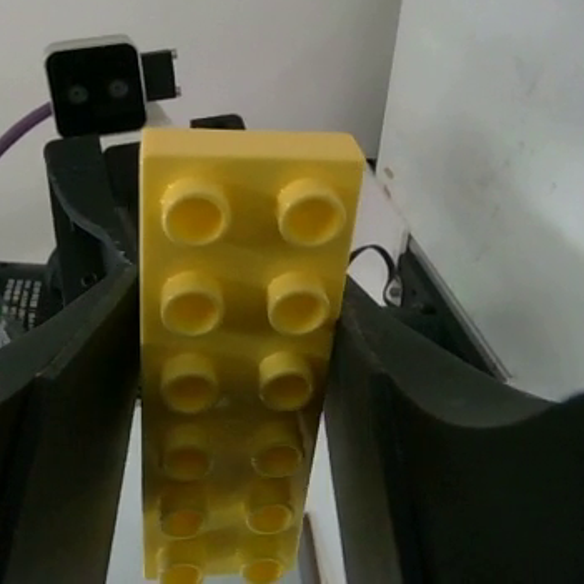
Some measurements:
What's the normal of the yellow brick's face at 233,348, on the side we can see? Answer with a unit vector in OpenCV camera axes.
(0.08, 0.55, -0.83)

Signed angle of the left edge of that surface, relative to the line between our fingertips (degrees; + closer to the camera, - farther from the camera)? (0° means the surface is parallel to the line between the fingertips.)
2

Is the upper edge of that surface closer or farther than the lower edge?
Closer.

